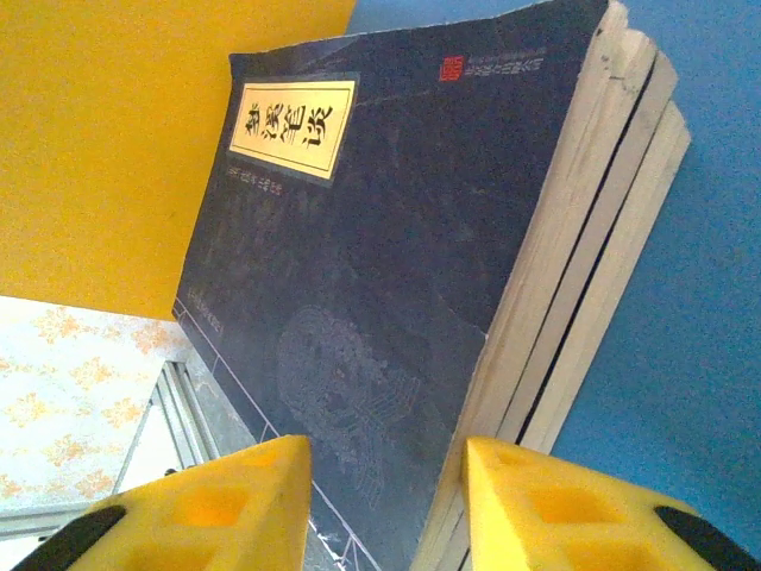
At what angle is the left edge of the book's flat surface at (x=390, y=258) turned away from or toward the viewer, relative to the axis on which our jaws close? 50 deg away
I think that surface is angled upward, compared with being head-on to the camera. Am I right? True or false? true
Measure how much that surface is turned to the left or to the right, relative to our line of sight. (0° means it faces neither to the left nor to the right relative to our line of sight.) 50 deg left
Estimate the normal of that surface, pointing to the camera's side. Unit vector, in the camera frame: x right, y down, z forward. (-0.77, -0.13, -0.63)
